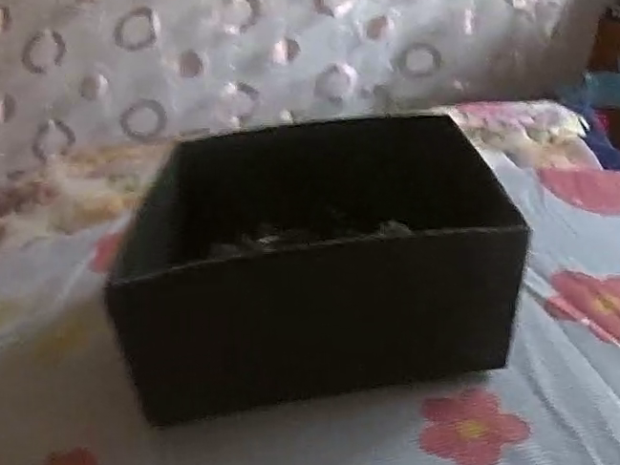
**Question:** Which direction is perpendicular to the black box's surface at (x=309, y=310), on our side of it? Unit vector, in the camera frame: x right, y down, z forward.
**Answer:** (0.04, 0.45, -0.89)

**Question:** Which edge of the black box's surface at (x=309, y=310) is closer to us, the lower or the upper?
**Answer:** The upper edge

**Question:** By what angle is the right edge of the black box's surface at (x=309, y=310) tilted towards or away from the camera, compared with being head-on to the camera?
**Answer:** Away from the camera by 4°

